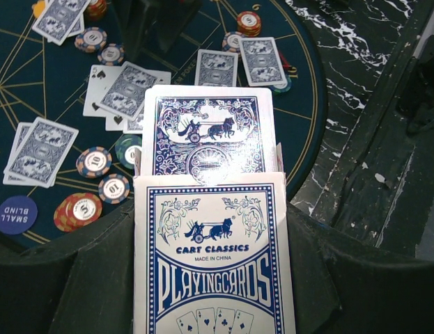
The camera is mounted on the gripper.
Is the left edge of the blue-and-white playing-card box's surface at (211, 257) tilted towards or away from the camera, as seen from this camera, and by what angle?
0°
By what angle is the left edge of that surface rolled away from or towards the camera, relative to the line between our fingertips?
0°
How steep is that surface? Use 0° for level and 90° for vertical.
7°
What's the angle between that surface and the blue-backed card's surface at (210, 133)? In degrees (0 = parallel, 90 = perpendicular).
8°
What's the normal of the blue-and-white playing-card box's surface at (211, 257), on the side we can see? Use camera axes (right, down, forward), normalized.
[0.02, -0.26, -0.96]
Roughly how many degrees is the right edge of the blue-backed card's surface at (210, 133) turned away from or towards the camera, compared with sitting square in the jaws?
away by 1°
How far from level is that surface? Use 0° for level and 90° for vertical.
7°
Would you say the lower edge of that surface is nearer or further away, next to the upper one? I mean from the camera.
nearer
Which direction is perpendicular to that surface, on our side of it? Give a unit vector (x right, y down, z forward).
[0.04, -0.39, -0.92]
